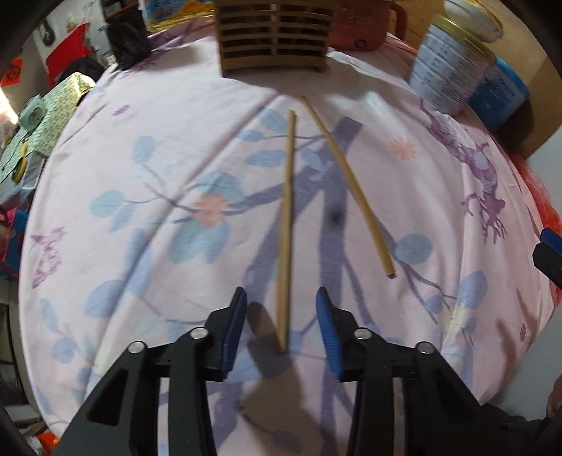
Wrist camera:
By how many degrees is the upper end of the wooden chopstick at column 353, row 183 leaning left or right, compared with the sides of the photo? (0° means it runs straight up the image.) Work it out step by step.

Ends: upper column 301, row 96; lower column 393, row 278
Result: 27 degrees left.

